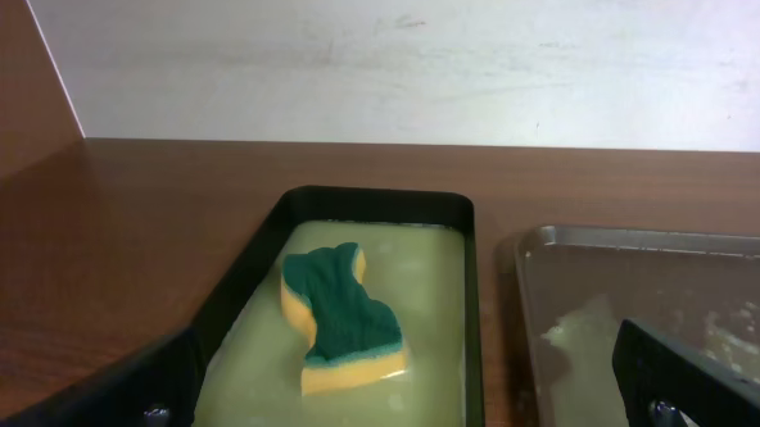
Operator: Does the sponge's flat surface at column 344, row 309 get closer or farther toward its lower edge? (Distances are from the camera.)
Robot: closer
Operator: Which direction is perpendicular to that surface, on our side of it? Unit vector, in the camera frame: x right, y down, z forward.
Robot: [-0.05, -0.83, -0.55]
